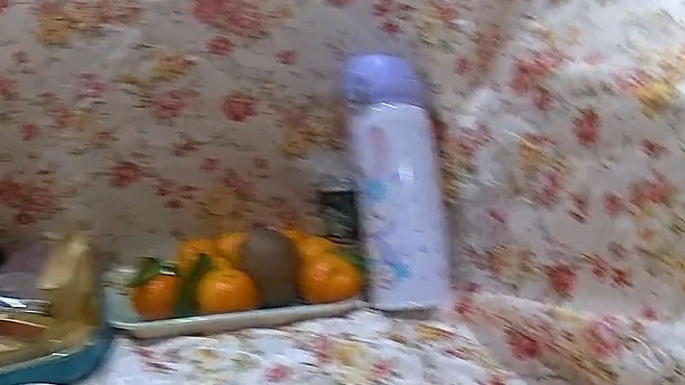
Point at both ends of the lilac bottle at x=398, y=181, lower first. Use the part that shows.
x=407, y=310 and x=380, y=53
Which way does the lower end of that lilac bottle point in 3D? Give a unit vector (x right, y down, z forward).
[0.07, 0.99, -0.13]
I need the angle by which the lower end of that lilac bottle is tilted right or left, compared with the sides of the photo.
Right by 6 degrees.
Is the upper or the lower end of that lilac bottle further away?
Upper.
